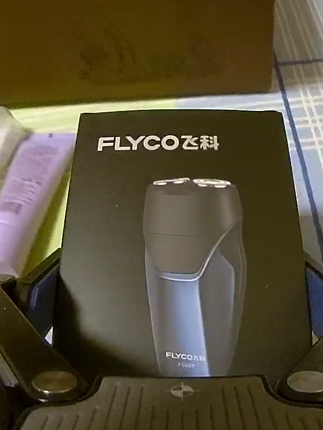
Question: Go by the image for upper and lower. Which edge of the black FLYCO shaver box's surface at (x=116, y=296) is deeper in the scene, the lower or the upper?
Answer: Upper

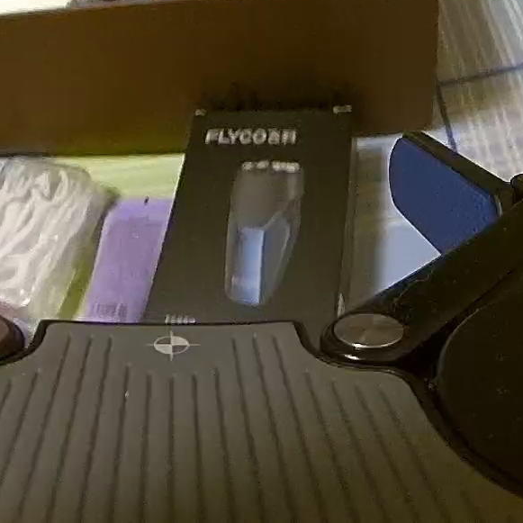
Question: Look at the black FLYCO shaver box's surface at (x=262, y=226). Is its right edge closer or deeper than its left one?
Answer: Closer

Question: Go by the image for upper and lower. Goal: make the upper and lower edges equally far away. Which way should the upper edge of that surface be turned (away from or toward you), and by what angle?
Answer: Turn it toward me by 27 degrees

